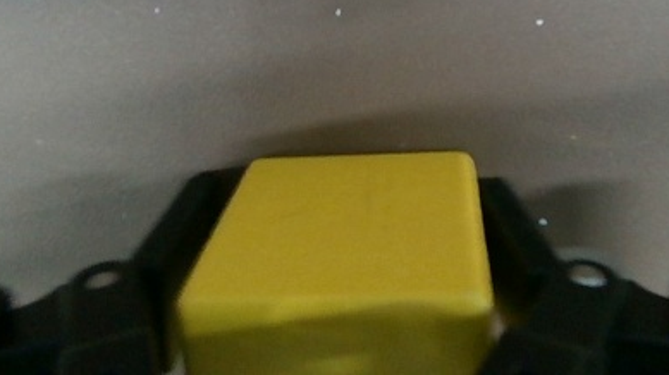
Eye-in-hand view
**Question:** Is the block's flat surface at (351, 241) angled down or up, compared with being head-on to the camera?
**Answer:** Up.

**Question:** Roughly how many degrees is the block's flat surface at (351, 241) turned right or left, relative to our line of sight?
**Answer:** 8 degrees left.

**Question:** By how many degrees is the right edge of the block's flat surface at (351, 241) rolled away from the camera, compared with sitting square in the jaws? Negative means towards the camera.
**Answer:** -3

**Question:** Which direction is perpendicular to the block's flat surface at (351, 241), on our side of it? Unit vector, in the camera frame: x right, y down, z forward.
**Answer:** (-0.10, -0.84, -0.54)

